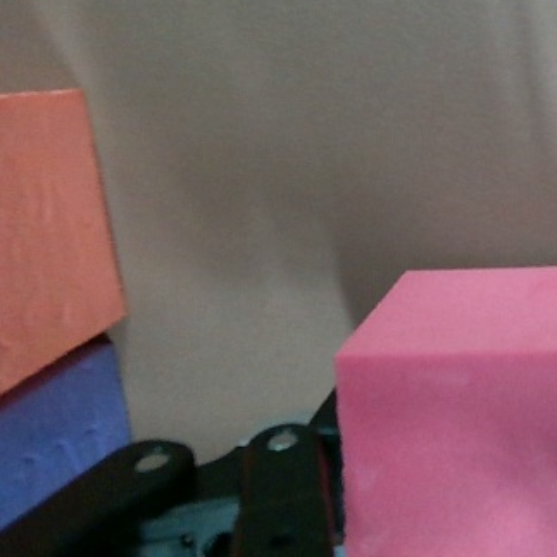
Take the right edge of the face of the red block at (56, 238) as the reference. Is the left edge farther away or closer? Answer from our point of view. Closer
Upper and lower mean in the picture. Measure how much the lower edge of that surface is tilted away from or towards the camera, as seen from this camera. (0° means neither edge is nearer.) 8 deg towards the camera
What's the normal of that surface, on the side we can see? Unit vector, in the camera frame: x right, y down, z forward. (0.91, -0.08, -0.40)
